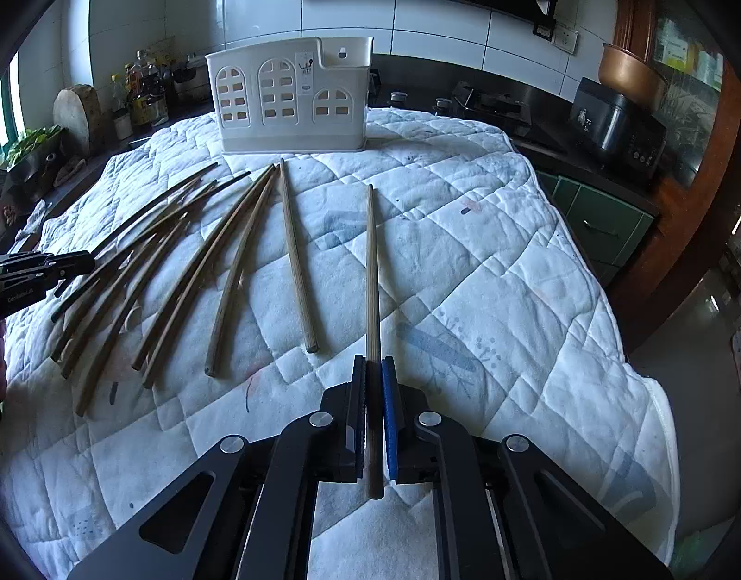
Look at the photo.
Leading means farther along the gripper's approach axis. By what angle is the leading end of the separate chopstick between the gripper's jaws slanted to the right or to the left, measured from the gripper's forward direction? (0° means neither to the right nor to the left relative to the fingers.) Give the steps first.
Ends: upper x=370, y=184; lower x=375, y=499
Axis, lower to upper (right, down, forward): (-0.01, -0.69, 0.72)
Fingers: (-0.01, -0.24, 0.97)
Result: 0 degrees

